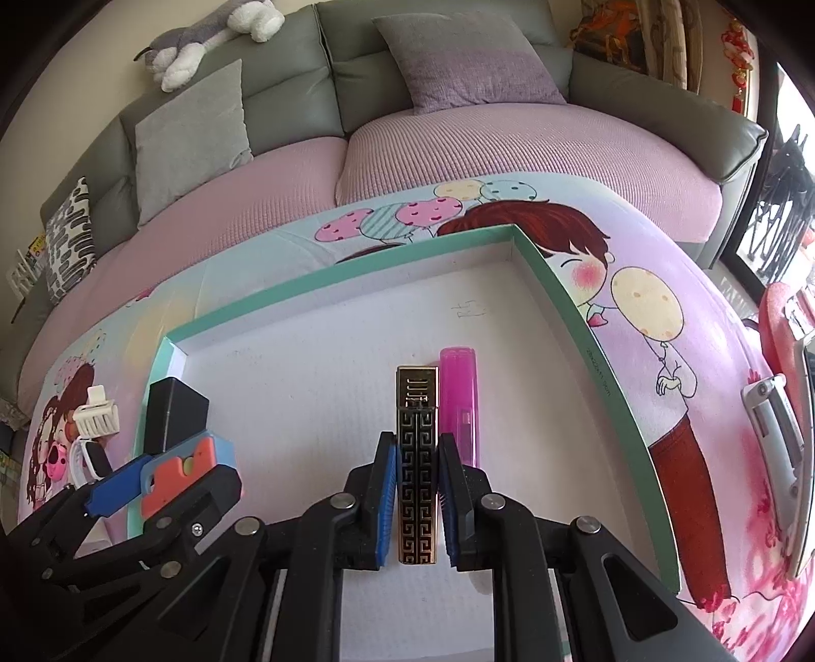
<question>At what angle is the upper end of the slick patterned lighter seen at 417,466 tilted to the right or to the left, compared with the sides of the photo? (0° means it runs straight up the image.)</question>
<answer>0 deg</answer>
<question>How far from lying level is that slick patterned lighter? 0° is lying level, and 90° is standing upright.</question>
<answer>27 deg</answer>
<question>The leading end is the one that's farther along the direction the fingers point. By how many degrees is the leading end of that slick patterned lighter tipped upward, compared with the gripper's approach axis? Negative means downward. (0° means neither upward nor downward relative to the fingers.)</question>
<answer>69</answer>
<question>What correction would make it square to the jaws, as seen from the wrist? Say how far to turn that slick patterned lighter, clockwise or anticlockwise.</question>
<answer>0 deg</answer>
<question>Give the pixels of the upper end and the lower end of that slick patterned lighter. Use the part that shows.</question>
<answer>417,366 and 416,565</answer>
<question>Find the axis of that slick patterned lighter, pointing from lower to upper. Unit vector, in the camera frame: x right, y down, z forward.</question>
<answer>(0.00, -0.98, 0.20)</answer>
